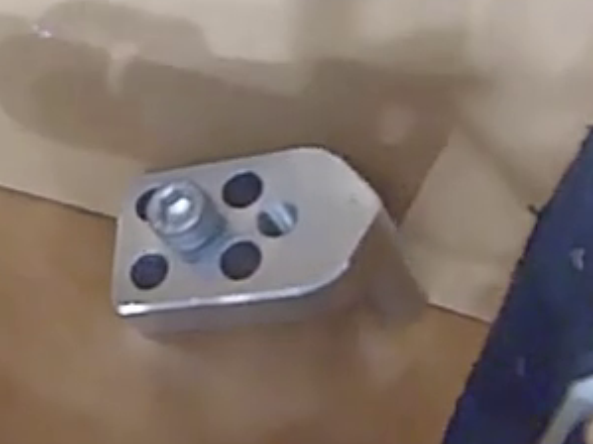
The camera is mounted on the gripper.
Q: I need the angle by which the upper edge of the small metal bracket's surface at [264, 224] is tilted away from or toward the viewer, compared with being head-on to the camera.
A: 20° away from the viewer
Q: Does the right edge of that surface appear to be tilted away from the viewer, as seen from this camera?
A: No
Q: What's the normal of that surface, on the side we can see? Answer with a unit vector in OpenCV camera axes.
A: [-0.25, -0.33, -0.91]
